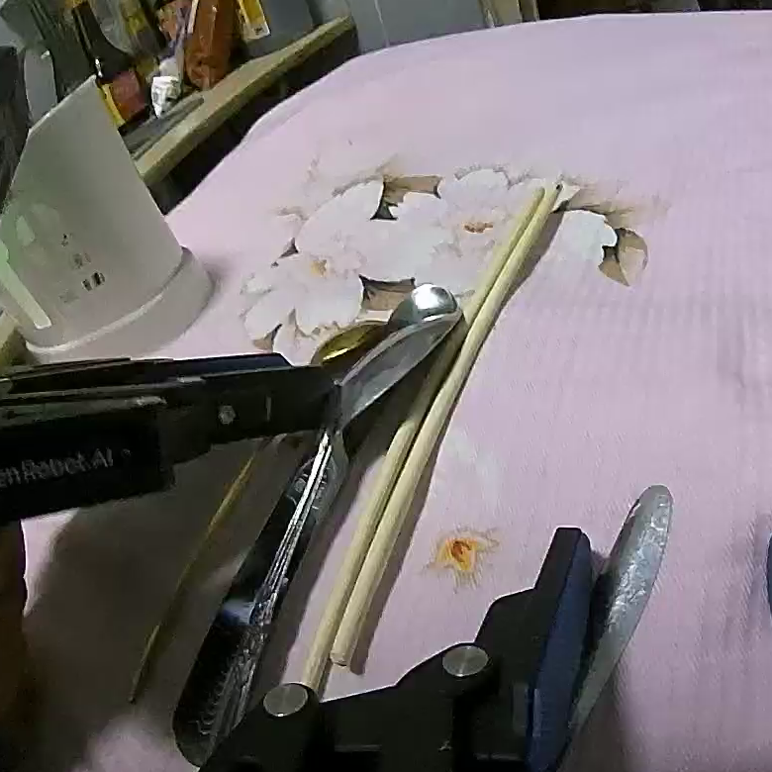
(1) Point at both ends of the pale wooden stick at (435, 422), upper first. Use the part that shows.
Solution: (557, 188) and (337, 664)
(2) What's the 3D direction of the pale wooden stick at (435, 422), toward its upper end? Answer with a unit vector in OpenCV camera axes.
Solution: (0.42, -0.74, 0.53)
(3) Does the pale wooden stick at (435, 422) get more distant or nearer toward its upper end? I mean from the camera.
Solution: More distant
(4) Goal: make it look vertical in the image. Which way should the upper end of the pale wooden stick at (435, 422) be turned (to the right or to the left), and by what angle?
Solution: Turn it left by 25 degrees
